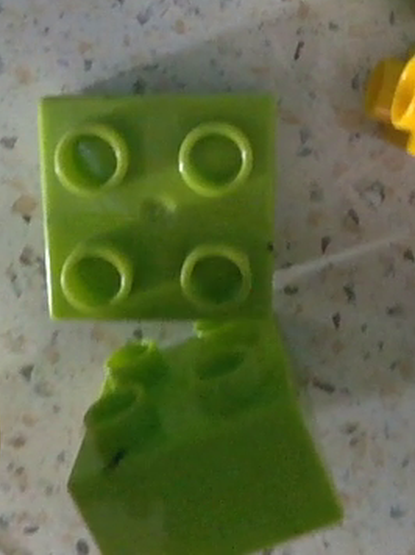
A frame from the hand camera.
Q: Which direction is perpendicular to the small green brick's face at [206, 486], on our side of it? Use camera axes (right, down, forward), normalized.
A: (-0.04, 0.28, -0.96)
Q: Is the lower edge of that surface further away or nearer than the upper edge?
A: Further away
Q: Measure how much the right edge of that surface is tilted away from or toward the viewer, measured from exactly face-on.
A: 3 degrees toward
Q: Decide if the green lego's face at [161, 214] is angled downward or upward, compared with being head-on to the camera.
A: Down
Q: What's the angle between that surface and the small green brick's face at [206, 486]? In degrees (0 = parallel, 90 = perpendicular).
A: 2 degrees
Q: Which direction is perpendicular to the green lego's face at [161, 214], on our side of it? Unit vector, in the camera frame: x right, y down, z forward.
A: (-0.04, 0.24, -0.97)
